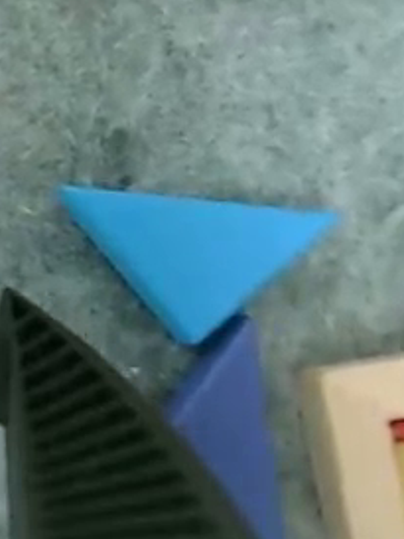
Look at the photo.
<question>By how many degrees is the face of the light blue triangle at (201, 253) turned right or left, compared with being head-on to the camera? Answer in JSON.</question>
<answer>{"direction": "right", "degrees": 20}</answer>
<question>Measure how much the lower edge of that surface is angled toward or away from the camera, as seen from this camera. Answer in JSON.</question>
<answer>{"direction": "toward", "degrees": 6}</answer>
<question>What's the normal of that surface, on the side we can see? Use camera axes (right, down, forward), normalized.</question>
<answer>(0.35, -0.08, -0.93)</answer>
